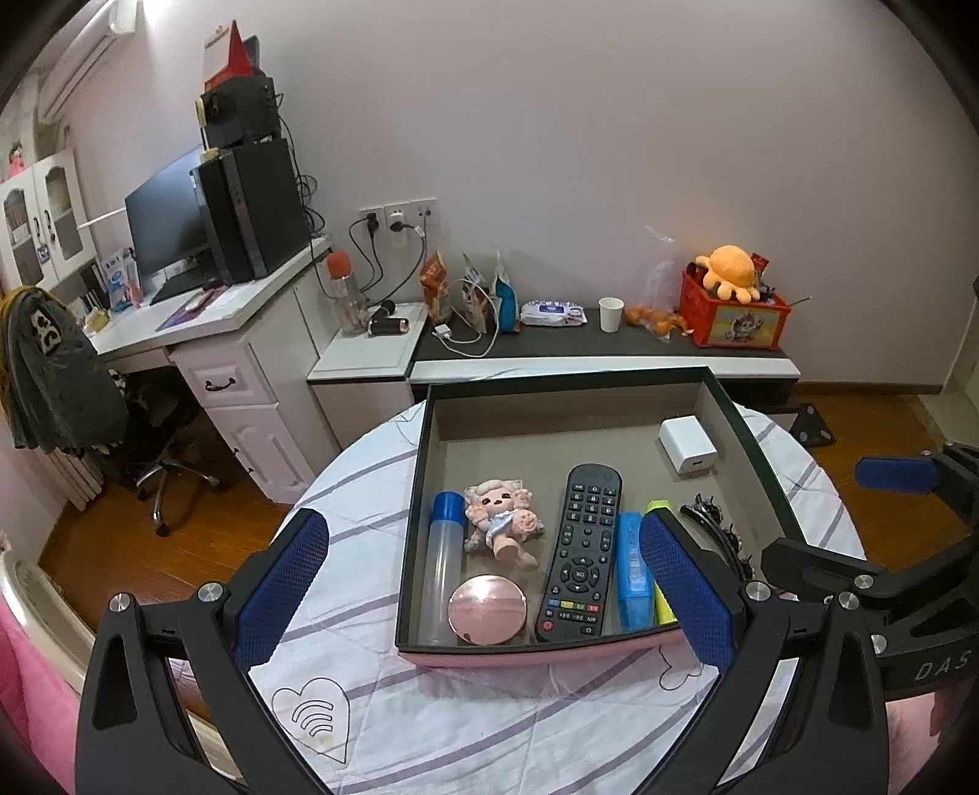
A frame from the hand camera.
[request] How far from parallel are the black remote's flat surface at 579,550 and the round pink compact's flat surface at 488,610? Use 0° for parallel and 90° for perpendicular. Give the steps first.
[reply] Normal (right, down, forward): [-0.12, -0.72, -0.69]
Other normal: [-0.09, -0.73, -0.67]
Result: 2 degrees
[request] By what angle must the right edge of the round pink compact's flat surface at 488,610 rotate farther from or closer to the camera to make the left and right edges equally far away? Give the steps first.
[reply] Normal (right, down, forward): [-0.09, -0.73, -0.67]
Result: Turn it 5 degrees farther from the camera
